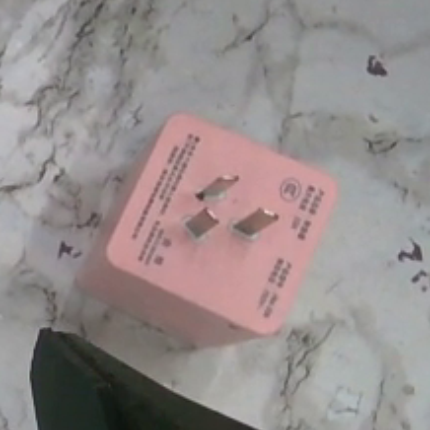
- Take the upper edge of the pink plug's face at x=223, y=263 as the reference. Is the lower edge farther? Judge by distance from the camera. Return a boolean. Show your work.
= Normal (right, down, forward): x=0.32, y=-0.25, z=-0.91
Result: False
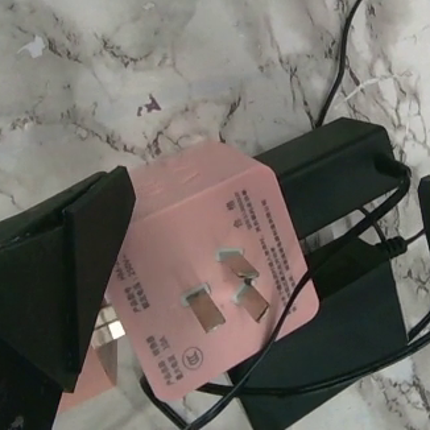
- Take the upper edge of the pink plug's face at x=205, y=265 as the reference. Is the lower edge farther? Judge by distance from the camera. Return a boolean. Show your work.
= Normal (right, down, forward): x=0.24, y=0.27, z=-0.93
Result: True
